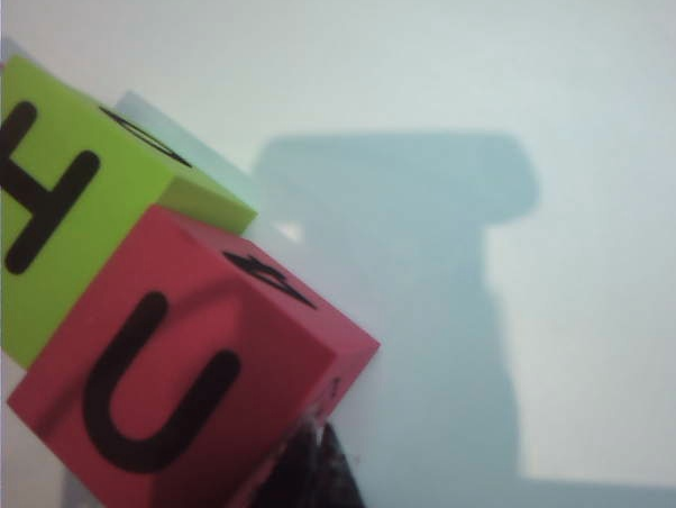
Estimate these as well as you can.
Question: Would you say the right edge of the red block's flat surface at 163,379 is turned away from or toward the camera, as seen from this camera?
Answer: toward the camera

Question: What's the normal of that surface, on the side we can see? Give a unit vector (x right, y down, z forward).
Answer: (-0.17, -0.11, -0.98)

